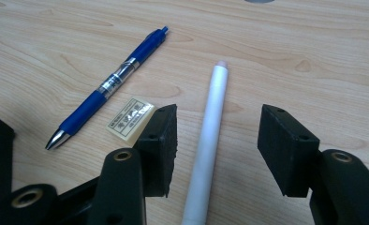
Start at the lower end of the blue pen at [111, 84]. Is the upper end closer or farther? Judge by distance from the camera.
farther
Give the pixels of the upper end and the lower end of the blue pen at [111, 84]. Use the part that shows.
[167, 27] and [47, 149]
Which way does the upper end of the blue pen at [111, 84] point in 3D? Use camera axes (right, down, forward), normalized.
(0.53, -0.75, 0.39)
